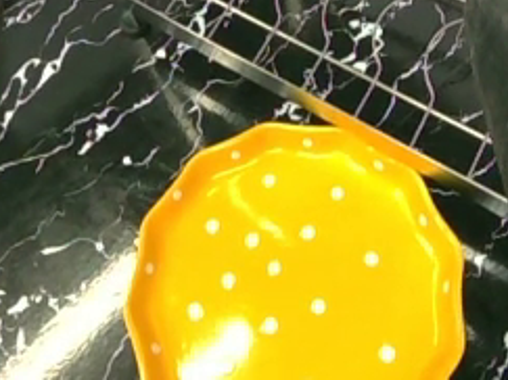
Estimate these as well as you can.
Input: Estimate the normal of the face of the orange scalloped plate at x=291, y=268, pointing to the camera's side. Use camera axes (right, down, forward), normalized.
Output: [-0.19, -0.32, -0.93]
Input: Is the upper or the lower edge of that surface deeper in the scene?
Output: the upper edge
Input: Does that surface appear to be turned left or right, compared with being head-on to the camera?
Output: left
